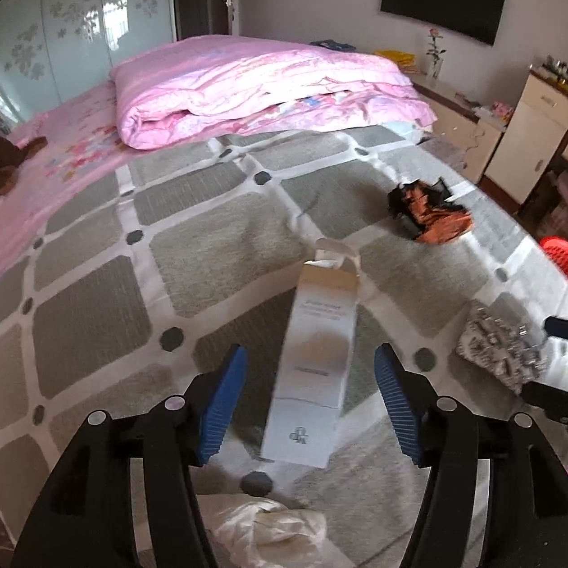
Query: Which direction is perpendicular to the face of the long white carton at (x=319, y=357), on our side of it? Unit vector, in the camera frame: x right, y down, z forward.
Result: (0.02, -0.50, -0.87)
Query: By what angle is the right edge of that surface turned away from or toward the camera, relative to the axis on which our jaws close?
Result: 5° away from the camera.
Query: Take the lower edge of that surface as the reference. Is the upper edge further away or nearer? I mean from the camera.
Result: Further away.
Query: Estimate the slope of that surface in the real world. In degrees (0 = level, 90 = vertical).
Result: 3°.
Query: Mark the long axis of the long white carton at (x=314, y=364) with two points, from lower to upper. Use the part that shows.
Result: (x=292, y=466) and (x=334, y=261)
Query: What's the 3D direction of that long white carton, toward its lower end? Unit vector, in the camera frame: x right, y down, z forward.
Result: (-0.24, 0.84, -0.48)
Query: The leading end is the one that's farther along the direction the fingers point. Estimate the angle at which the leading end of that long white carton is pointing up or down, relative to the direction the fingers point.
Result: 44° up.
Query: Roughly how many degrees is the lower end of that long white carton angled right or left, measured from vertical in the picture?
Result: 12° left.
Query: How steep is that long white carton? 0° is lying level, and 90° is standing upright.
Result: 3°.
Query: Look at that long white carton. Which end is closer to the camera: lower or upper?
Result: The lower end.
